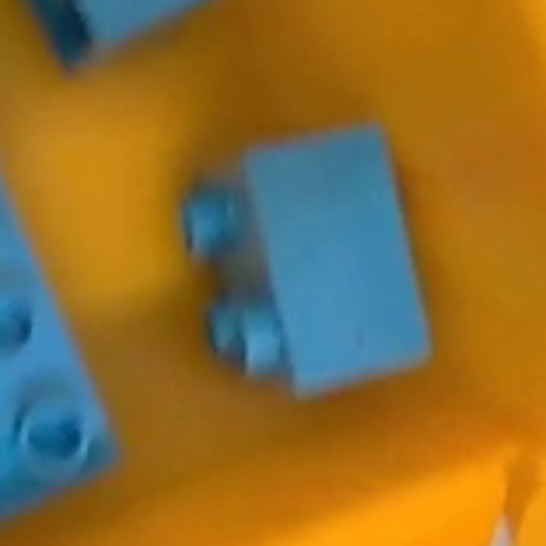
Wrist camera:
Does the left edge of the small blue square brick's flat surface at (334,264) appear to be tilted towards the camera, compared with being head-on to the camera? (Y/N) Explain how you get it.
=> Normal (right, down, forward): x=0.22, y=-0.01, z=-0.98
Result: Y
